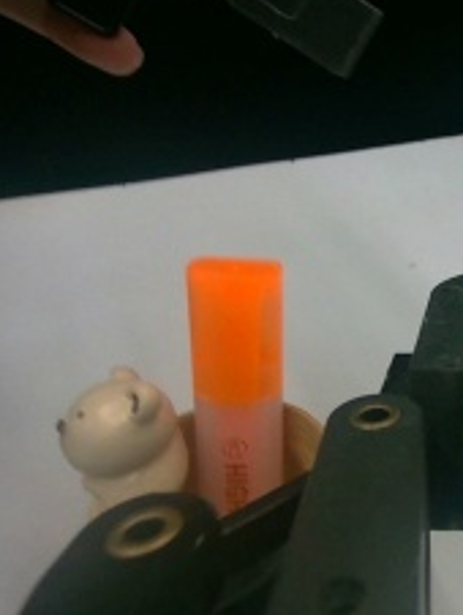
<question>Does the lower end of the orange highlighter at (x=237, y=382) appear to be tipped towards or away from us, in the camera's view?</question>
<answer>Away from us.</answer>
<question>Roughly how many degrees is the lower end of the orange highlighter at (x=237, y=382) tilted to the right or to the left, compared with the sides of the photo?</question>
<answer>To the right by 3 degrees.</answer>
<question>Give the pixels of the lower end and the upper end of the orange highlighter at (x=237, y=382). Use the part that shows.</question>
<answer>(x=243, y=511) and (x=232, y=258)</answer>
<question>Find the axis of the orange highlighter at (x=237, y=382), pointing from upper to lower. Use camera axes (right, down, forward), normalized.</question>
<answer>x=0.04, y=0.89, z=0.45</answer>
